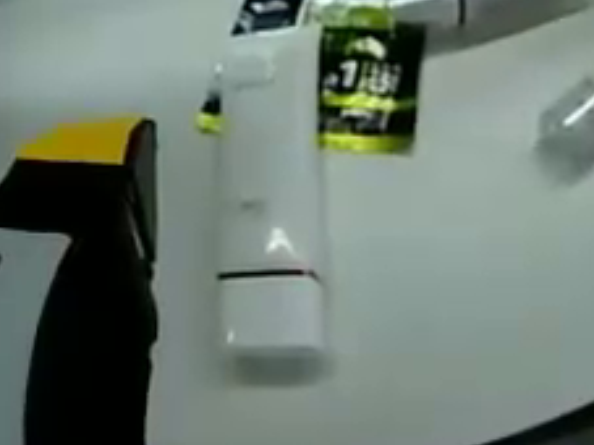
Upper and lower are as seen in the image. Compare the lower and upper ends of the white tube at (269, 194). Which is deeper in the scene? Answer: Upper
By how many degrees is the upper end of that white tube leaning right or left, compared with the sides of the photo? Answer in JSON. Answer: {"direction": "left", "degrees": 1}
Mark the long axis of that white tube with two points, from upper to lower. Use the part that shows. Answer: (271, 24) and (276, 359)
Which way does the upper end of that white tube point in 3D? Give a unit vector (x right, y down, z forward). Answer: x=-0.02, y=-0.90, z=0.43
